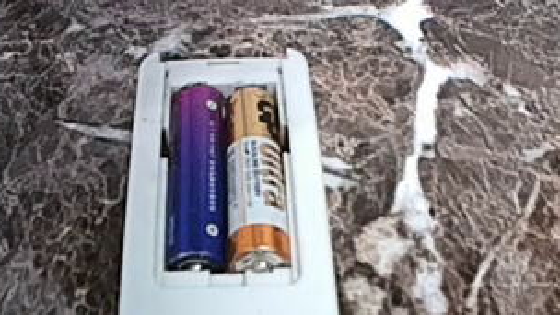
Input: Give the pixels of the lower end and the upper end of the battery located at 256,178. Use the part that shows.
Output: 262,270 and 249,87
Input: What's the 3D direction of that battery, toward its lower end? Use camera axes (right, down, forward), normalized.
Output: (0.07, 0.73, -0.68)
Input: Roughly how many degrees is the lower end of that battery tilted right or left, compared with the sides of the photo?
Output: 4° right.
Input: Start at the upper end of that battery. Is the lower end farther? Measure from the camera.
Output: No.
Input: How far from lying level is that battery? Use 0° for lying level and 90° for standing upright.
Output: 1°.
